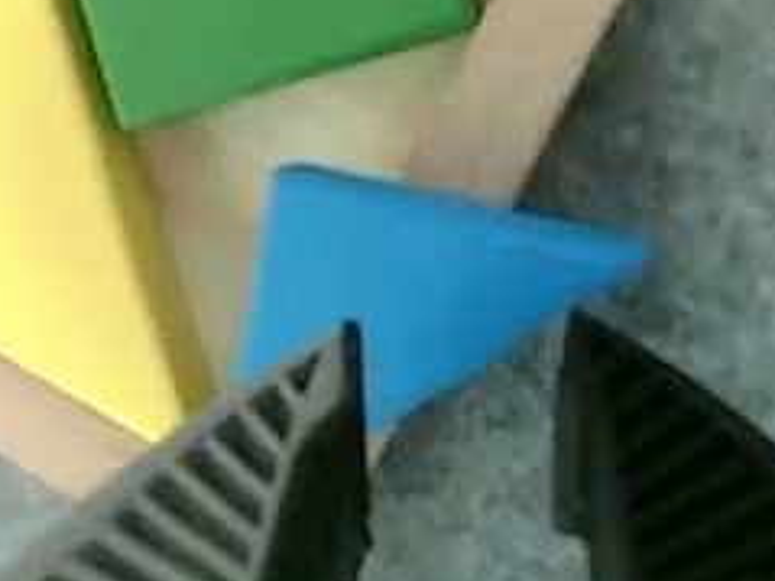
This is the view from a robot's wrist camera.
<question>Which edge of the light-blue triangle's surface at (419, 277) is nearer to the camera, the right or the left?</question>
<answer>Right</answer>
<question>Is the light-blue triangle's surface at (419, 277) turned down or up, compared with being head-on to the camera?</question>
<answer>Down</answer>
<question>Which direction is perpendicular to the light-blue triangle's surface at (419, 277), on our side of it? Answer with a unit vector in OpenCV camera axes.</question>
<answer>[-0.25, 0.23, -0.94]</answer>
